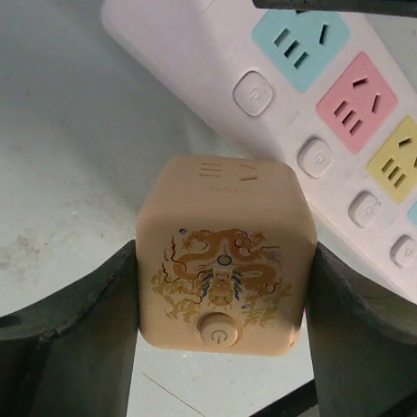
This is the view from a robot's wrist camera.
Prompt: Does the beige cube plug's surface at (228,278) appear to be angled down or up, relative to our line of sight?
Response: Down.

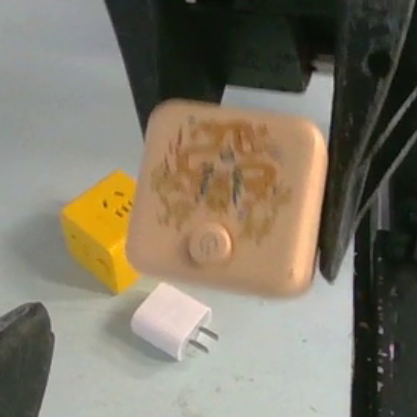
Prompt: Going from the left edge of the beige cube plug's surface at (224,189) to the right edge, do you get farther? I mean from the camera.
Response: No.

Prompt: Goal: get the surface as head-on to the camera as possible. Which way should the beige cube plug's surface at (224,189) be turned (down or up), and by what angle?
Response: Turn it 11° down.

